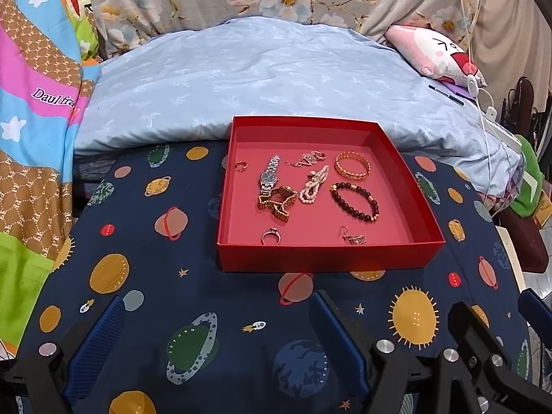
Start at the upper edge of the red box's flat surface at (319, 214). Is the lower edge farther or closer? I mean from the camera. closer
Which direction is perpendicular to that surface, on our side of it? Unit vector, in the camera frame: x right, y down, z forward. (0.06, -0.68, -0.73)
